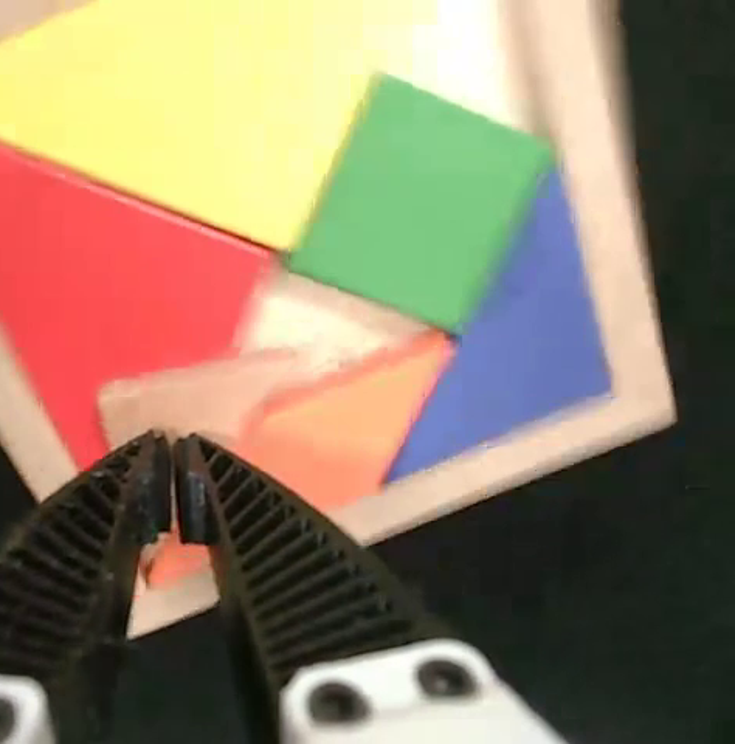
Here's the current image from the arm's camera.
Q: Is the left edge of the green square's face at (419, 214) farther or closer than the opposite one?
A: closer
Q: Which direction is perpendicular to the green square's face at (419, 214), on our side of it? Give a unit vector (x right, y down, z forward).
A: x=0.23, y=0.29, z=-0.93
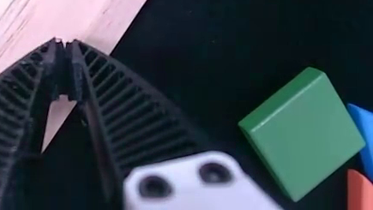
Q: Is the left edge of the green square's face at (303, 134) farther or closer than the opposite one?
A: closer
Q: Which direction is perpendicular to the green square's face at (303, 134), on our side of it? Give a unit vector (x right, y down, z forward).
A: x=0.34, y=0.29, z=-0.89
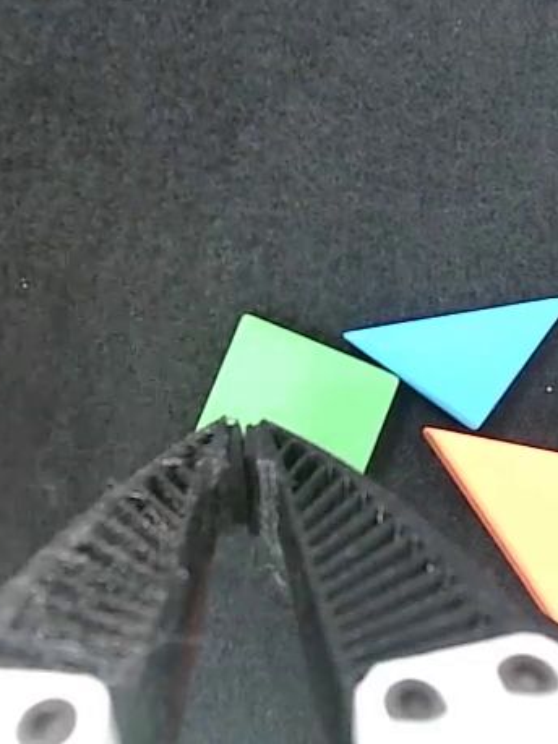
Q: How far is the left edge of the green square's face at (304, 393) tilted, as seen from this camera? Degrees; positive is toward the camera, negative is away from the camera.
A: 2
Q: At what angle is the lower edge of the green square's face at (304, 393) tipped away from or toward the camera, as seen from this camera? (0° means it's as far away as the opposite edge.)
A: 0 degrees
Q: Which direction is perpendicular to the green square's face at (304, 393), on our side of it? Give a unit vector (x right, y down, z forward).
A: x=0.00, y=-0.03, z=-1.00
